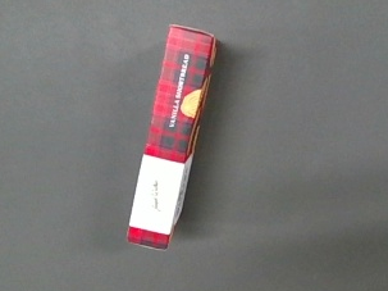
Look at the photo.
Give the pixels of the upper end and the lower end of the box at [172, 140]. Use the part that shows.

[196, 30] and [149, 247]

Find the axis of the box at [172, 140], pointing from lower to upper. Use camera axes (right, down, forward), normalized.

[0.22, -0.96, -0.17]

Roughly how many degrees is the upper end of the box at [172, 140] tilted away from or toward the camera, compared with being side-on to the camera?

Toward the camera by 10°.

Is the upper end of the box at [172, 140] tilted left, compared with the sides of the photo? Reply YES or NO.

NO

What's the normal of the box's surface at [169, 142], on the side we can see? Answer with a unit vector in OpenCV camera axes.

[-0.10, 0.14, -0.98]

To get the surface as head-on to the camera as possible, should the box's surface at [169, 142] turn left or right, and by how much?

Turn it right by 9°.

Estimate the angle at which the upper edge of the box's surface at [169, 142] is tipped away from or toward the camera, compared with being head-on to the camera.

Toward the camera by 8°.

